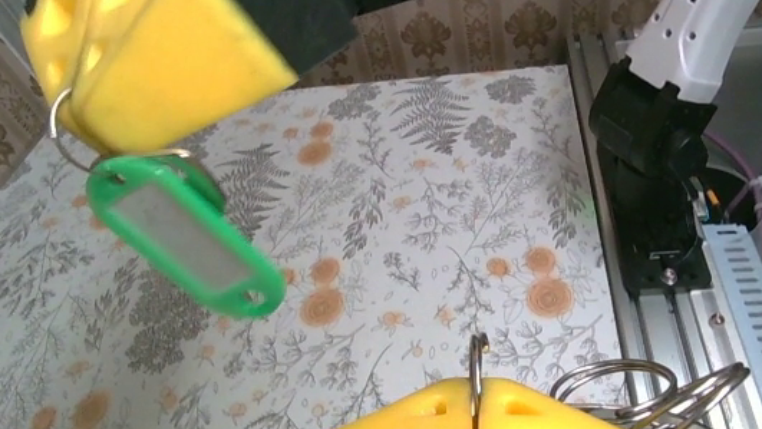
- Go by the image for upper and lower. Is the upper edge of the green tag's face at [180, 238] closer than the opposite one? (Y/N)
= Y
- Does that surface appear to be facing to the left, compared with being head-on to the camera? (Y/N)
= Y
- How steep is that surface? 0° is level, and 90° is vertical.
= 74 degrees.
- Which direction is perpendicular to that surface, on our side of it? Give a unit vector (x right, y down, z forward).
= [-0.15, 0.54, -0.83]
